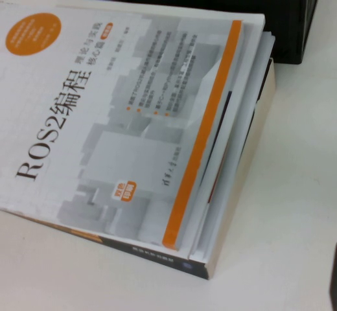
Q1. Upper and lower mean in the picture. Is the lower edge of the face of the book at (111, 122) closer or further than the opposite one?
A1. closer

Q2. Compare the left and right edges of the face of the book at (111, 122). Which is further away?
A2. left

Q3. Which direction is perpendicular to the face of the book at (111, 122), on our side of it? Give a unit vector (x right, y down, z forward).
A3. [-0.20, -0.47, -0.86]

